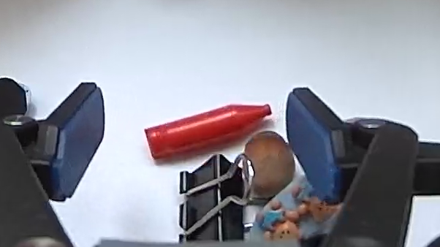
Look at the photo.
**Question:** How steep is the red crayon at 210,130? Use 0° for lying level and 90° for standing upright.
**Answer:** 4°

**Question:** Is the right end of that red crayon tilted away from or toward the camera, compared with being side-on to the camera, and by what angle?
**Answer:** 0°

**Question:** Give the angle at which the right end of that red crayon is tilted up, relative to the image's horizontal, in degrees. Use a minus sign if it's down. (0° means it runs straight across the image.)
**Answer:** 18

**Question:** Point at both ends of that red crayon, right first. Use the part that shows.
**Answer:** 272,110 and 148,149

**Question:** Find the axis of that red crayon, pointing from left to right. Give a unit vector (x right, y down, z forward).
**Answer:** x=0.95, y=-0.31, z=0.02

